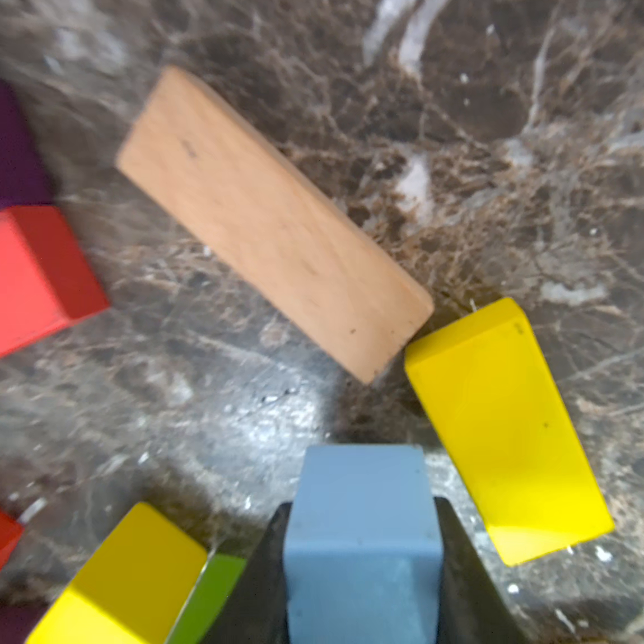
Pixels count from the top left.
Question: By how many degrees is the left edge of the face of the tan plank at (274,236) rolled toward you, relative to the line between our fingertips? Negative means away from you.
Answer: -5

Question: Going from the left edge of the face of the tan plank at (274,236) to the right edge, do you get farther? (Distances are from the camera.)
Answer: No

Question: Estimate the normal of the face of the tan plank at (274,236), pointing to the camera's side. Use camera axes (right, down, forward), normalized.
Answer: [-0.20, 0.32, -0.93]

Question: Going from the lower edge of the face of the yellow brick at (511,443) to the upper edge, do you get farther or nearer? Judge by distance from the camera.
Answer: Nearer

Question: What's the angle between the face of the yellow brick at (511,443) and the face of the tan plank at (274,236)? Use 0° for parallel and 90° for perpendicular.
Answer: 0°

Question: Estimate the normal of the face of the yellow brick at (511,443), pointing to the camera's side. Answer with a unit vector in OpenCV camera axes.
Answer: [-0.20, 0.32, -0.93]

